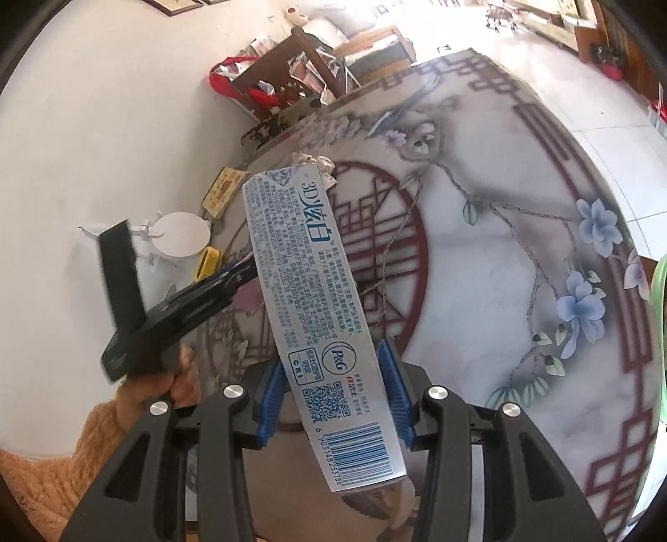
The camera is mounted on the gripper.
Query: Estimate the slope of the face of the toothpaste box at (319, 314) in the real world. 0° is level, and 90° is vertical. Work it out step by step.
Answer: Normal (right, down, forward): [-0.04, -0.20, -0.98]
Up: [-0.57, -0.37, -0.73]
Result: 36°.
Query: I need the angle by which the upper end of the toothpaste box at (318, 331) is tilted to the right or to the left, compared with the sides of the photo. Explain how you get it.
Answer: Ends: upper (277, 169); lower (368, 488)
Result: 16° to the left.
